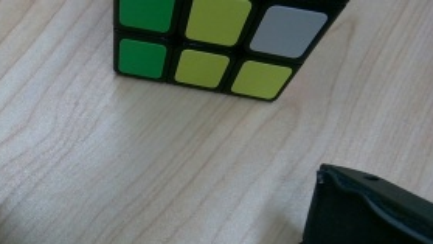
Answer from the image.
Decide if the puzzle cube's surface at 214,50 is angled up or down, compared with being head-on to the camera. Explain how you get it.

Normal (right, down, forward): [-0.05, 0.80, -0.60]
Result: Down

